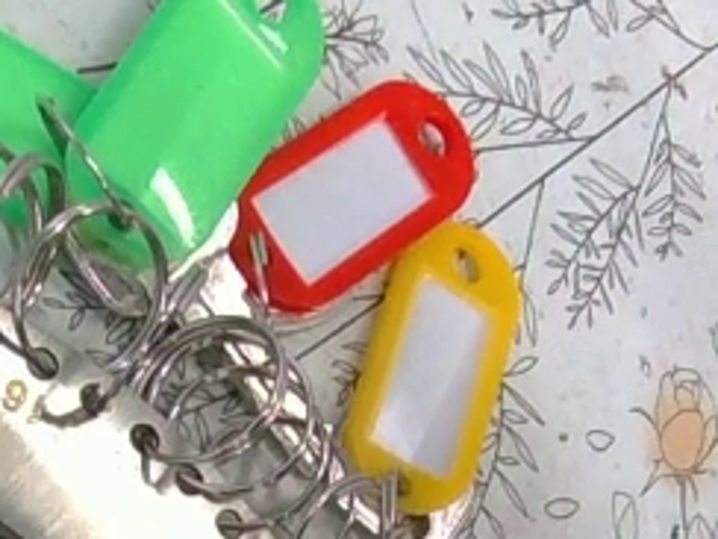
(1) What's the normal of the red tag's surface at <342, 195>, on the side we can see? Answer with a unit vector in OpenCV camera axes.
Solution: [0.53, -0.32, -0.79]
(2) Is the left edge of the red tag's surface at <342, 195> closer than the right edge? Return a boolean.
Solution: true
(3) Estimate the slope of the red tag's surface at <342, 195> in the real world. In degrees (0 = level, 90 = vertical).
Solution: 2 deg
